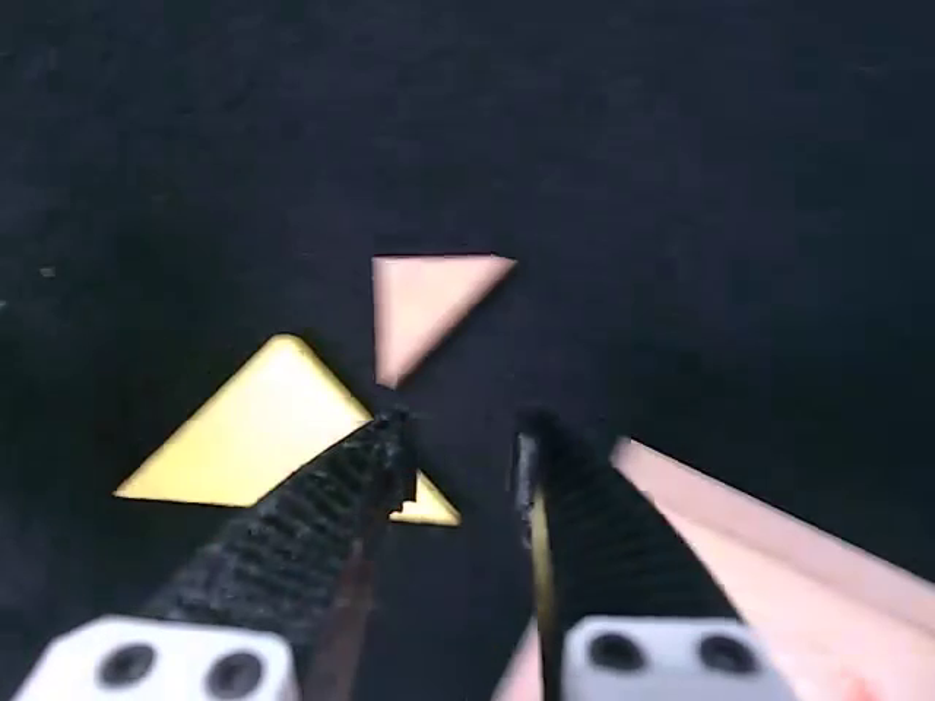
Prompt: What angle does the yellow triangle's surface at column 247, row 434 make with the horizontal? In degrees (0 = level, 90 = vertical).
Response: 1°

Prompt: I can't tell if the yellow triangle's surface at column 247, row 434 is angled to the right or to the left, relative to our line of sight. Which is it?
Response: left

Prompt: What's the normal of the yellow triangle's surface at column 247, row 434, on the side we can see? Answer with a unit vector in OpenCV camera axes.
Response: x=-0.12, y=0.07, z=-0.99

